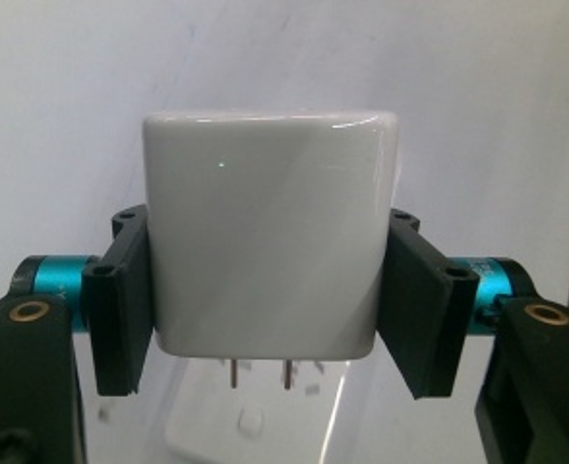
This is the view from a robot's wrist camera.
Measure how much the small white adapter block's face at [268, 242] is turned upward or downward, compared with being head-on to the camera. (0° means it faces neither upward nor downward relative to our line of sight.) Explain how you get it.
Normal (right, down, forward): (0.09, 0.30, -0.95)
Result: Downward by 19 deg
